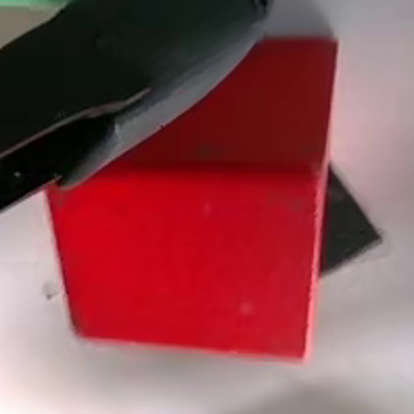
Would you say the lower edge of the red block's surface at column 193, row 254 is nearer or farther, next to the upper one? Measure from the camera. Farther
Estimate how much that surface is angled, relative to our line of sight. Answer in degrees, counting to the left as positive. 11
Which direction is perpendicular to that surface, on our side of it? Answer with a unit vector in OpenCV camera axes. [-0.14, 0.56, -0.82]
